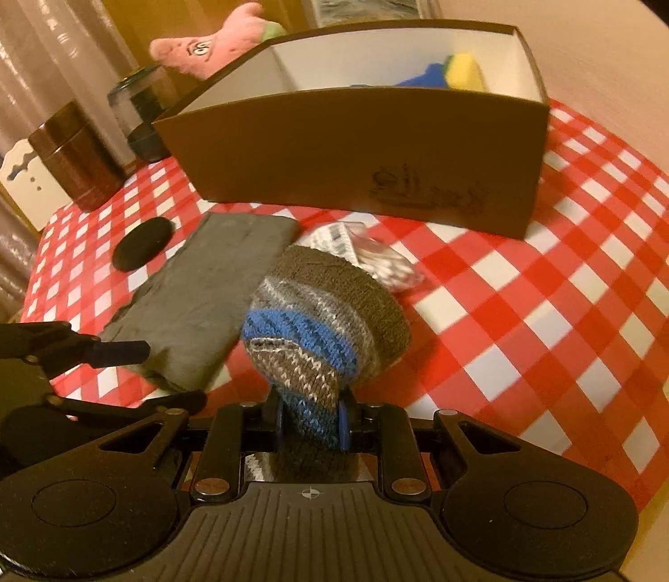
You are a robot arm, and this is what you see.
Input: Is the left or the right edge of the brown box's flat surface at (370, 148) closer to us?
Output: right
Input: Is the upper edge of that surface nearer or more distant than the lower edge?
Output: nearer
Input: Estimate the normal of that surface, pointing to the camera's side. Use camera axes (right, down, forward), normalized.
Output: [-0.38, 0.82, -0.44]
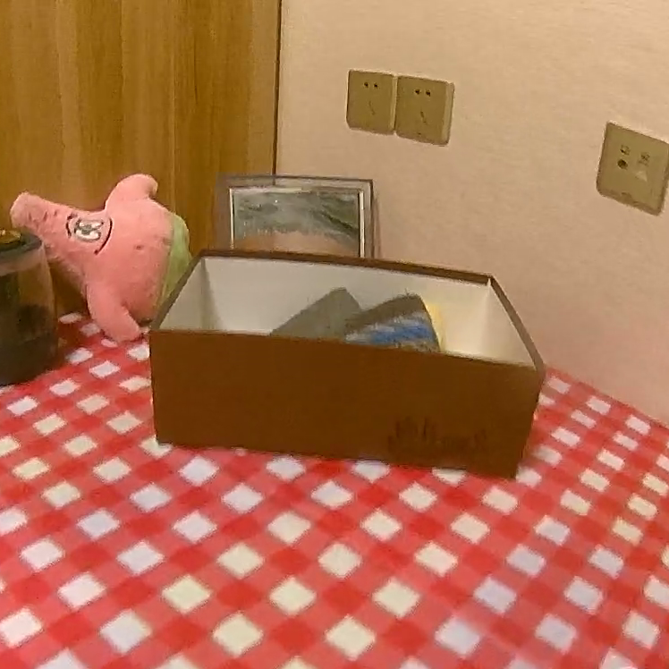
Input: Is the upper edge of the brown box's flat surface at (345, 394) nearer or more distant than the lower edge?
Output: nearer
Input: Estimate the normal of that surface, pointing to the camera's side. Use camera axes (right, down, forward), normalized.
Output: [-0.02, 0.41, -0.91]
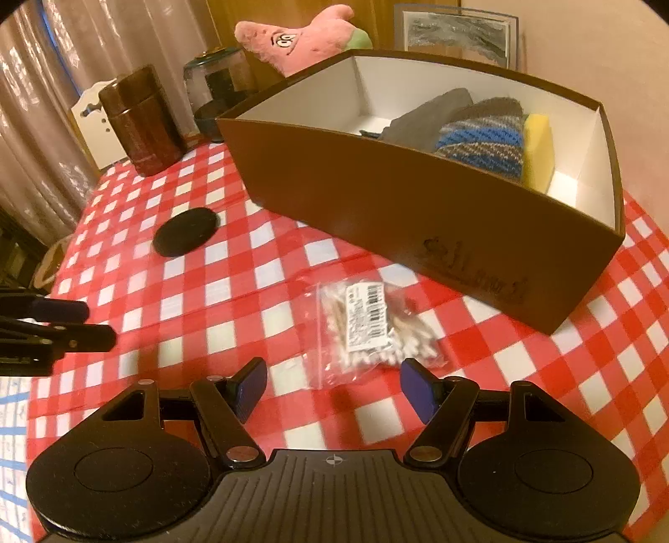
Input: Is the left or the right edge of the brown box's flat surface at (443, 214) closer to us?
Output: right
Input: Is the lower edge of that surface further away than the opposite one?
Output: yes
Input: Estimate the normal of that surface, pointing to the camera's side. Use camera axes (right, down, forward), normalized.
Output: [-0.59, 0.70, -0.40]
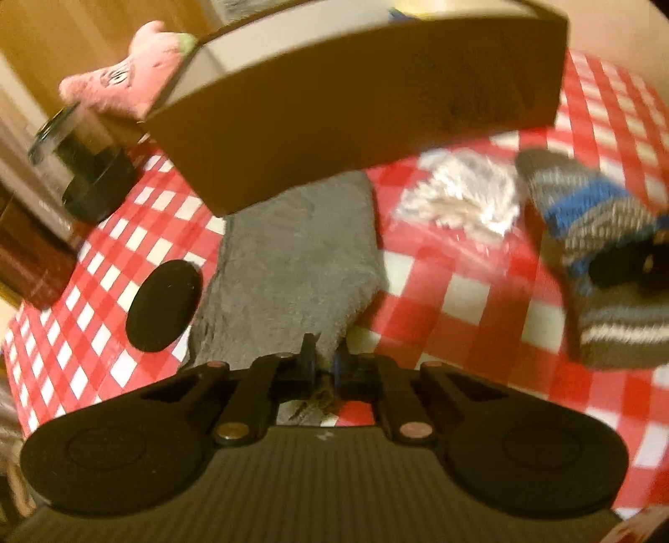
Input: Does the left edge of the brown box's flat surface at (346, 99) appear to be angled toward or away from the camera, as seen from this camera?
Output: toward
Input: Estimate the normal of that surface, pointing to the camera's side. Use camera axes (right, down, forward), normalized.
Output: [0.16, 0.84, -0.52]
